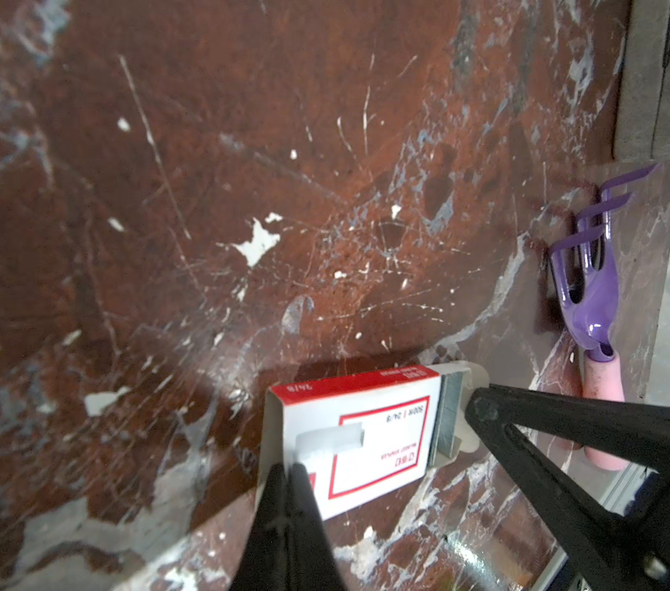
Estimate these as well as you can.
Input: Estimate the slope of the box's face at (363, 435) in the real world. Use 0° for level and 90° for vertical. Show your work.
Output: Normal (right, down, forward): [0.59, 0.19, -0.78]
Up: [0.63, 0.19, -0.75]
Result: 3°
